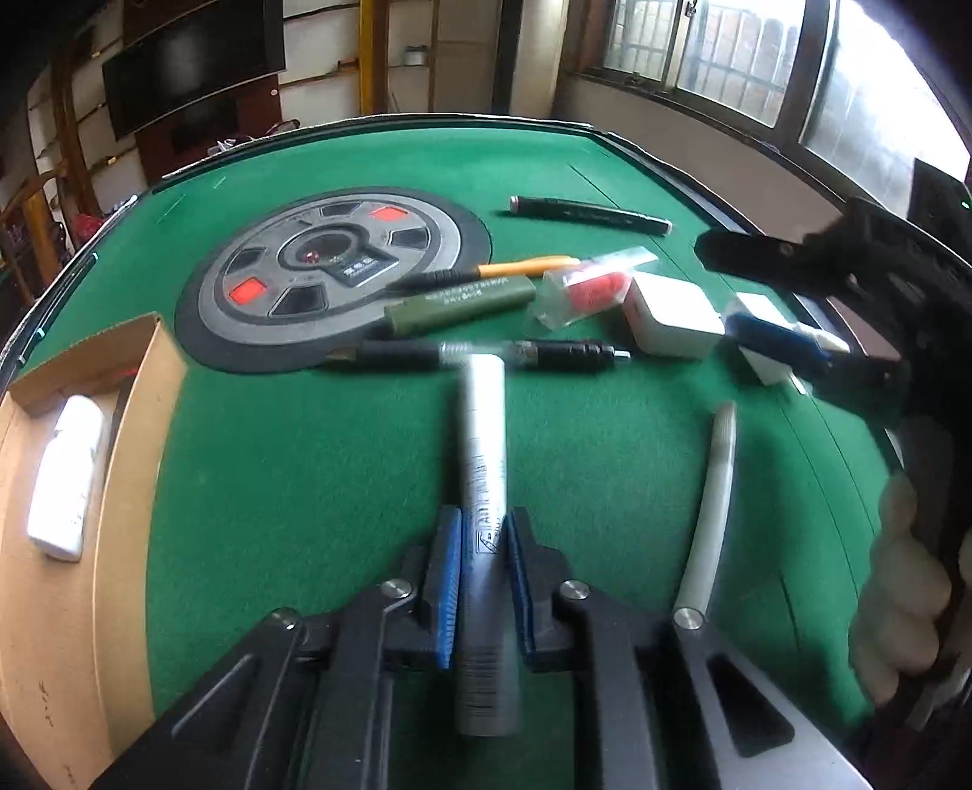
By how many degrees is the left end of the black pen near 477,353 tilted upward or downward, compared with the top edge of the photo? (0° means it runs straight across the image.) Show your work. Ends: left 325,356; right 630,358
Result: 0°
